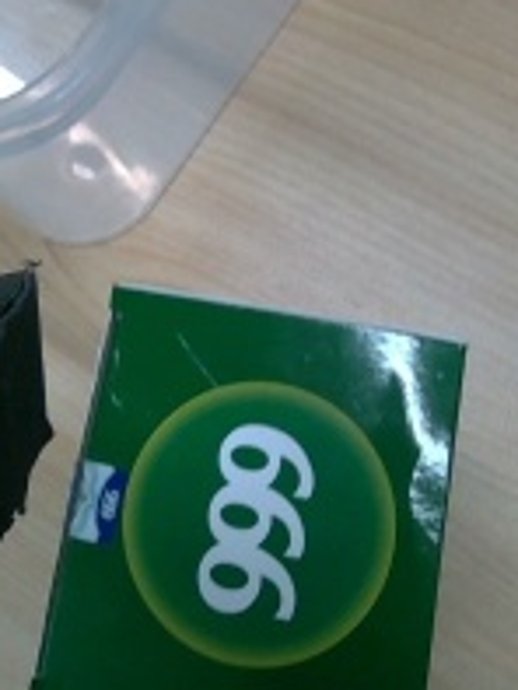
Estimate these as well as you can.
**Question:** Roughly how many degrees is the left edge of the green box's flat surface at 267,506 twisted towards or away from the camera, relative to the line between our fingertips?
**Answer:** 3° away from the camera

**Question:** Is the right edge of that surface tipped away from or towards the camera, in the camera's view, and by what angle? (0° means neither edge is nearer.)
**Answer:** 0°

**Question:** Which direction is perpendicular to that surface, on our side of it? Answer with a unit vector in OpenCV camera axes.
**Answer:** (-0.01, -0.12, -0.99)

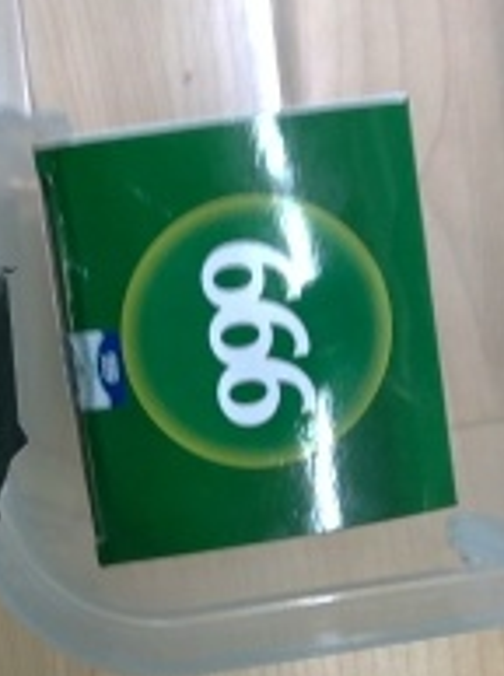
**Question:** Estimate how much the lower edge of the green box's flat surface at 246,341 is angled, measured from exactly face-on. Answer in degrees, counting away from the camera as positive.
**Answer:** 7

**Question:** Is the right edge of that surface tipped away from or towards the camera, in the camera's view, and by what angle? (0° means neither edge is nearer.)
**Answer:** 9° away from the camera

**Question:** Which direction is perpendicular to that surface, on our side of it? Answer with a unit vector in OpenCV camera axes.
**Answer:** (0.16, 0.11, -0.98)

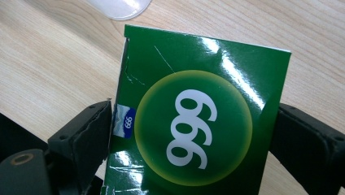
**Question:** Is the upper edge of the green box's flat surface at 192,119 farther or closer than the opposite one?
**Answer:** Closer

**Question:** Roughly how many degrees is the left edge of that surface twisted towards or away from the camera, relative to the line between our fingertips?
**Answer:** 4° away from the camera

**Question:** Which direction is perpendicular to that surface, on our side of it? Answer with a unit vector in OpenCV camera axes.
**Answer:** (-0.06, 0.10, -0.99)

